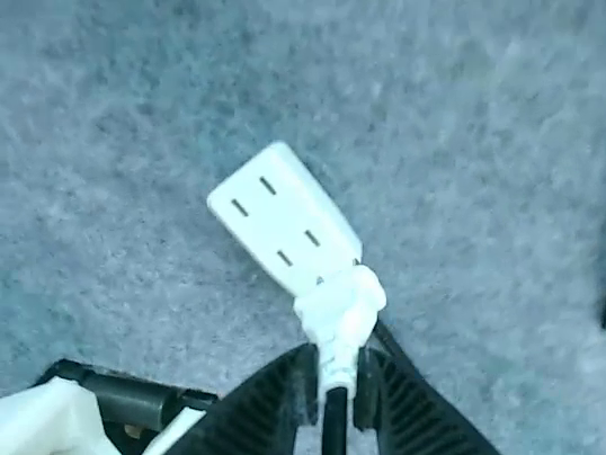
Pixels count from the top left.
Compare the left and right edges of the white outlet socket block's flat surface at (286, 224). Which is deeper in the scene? left
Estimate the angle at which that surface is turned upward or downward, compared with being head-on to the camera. 16° down
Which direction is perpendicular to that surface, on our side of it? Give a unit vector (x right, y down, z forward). x=-0.19, y=0.28, z=-0.94
